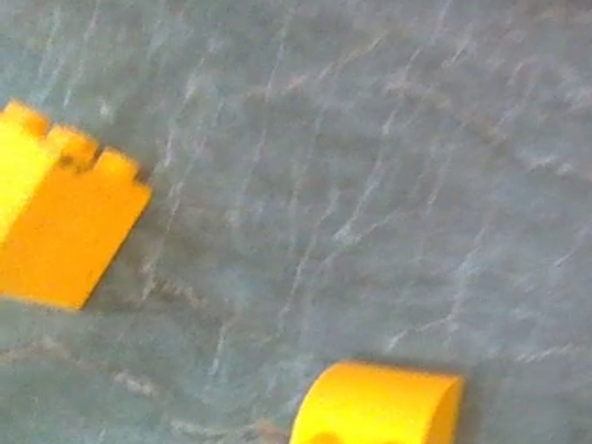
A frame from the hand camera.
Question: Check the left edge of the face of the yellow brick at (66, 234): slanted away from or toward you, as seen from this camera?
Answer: toward

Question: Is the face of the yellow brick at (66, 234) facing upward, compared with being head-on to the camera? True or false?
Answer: false

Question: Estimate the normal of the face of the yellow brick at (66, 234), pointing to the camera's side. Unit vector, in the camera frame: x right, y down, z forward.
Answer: [0.71, 0.41, -0.58]

